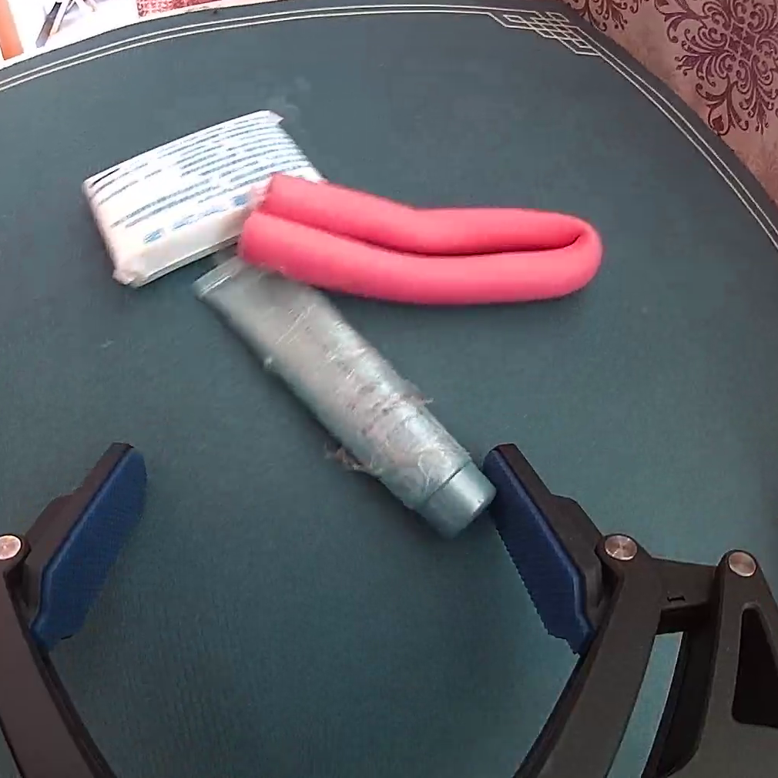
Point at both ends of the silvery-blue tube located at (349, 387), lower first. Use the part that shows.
(476, 516) and (222, 256)

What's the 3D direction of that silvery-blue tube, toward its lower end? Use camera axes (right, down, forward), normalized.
(0.68, 0.66, -0.32)

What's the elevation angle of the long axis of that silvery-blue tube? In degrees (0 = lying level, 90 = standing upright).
7 degrees

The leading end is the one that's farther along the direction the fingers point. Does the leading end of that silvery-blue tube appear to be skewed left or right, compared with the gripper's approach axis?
left

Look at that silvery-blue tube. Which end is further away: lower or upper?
the upper end

